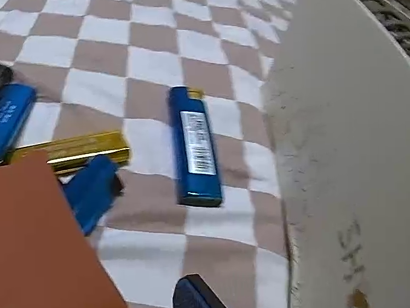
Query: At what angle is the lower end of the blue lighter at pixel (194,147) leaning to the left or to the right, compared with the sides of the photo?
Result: 7 degrees right
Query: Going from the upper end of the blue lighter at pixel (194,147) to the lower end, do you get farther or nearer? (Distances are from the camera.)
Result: nearer
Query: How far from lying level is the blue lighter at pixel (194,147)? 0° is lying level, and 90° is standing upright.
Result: 0 degrees
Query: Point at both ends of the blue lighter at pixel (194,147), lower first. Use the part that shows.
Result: (199,209) and (184,84)
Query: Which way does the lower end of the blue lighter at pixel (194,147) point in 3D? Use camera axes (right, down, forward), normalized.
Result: [0.10, 0.78, -0.61]
